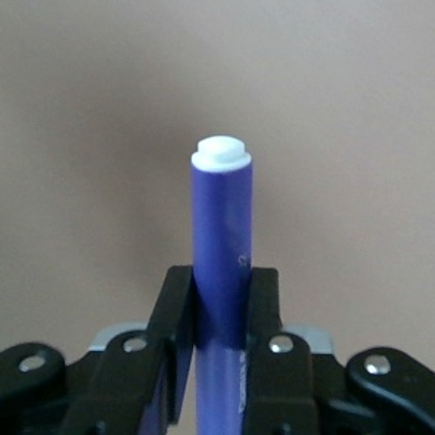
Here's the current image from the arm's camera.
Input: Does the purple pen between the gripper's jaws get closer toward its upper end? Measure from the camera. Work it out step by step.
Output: Ends: upper 225,136; lower 218,434
Axis, lower to upper (right, down, forward): (0.01, -0.94, -0.35)
Result: Yep.
